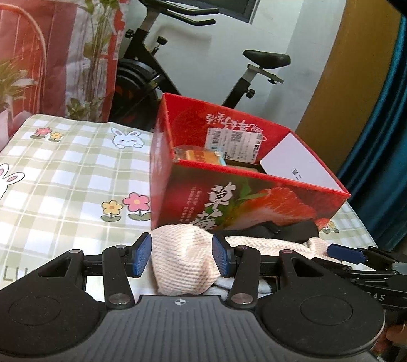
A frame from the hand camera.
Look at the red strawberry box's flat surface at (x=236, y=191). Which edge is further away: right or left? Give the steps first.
Normal (right, down, forward): (0.19, 0.62, -0.76)
Result: The right edge.

